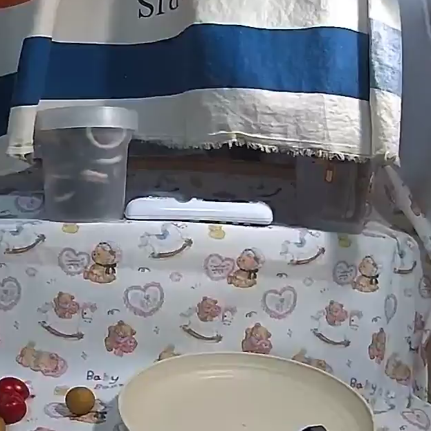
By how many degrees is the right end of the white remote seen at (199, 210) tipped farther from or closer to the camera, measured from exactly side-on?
0 deg
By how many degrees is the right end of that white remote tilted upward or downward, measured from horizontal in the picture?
downward by 3 deg
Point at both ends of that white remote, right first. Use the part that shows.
(273, 215) and (125, 207)
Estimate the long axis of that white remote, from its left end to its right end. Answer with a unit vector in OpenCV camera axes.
x=1.00, y=0.05, z=0.04
